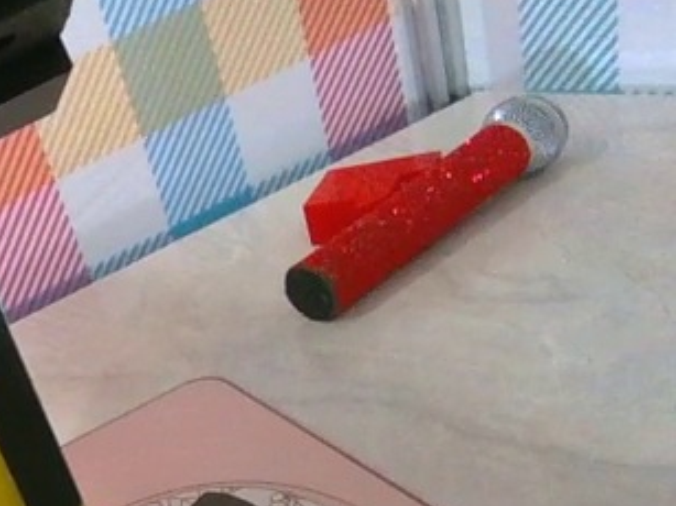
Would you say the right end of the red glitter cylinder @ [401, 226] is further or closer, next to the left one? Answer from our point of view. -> further
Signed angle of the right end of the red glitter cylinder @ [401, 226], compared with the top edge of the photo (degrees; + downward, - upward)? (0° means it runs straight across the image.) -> -36
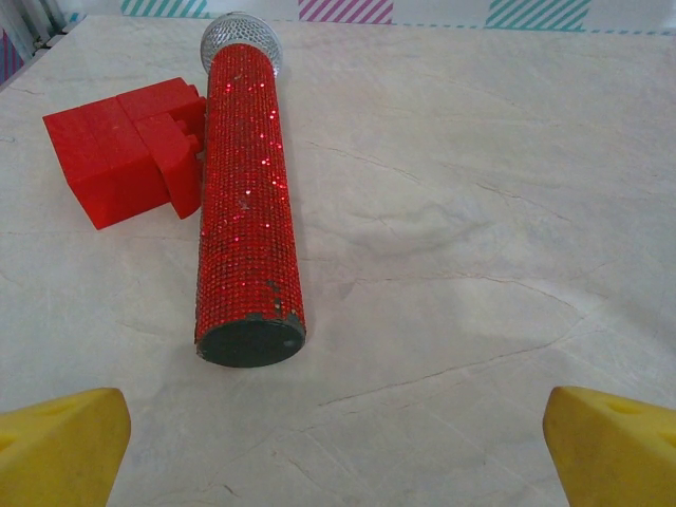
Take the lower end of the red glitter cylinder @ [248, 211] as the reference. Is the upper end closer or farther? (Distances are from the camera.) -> farther
